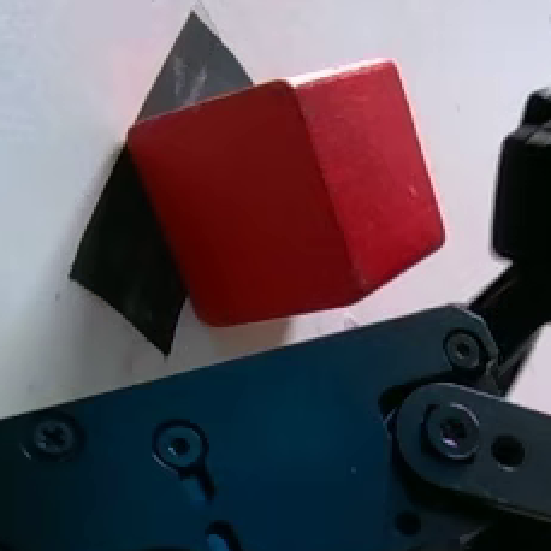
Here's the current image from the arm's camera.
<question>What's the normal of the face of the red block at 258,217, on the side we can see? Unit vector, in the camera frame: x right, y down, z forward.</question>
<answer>(-0.54, 0.27, -0.80)</answer>
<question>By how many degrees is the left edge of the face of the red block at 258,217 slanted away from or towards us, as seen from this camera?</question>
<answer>35° away</answer>
